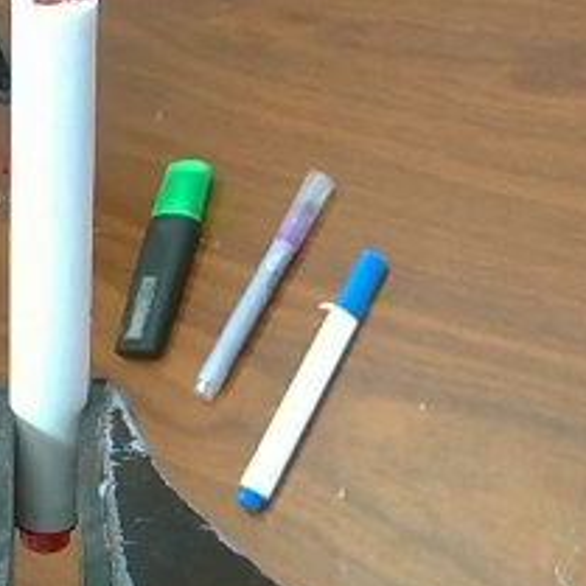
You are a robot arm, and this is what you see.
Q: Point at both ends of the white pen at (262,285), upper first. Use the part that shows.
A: (324,174) and (200,395)
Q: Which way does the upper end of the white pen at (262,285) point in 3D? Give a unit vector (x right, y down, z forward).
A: (0.45, -0.83, 0.32)
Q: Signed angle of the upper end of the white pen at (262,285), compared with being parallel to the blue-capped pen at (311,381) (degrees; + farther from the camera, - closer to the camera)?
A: 0
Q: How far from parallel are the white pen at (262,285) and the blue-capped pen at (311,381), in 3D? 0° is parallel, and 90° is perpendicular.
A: 0 deg
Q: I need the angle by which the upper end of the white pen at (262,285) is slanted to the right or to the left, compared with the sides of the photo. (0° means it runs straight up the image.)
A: to the right by 29 deg
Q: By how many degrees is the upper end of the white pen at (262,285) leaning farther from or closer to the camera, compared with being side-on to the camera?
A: farther from the camera by 19 deg
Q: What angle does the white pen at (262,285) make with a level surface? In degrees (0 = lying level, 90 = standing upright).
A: 0 deg
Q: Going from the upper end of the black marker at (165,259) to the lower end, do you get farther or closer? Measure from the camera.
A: closer
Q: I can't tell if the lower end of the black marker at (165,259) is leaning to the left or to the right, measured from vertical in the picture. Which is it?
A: to the left
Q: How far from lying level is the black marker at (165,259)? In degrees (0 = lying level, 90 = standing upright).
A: 3 deg
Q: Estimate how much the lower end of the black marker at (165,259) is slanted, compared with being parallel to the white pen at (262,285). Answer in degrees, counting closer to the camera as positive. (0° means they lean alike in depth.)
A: 7
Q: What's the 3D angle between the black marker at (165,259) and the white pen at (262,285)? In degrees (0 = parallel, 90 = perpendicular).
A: 15 deg
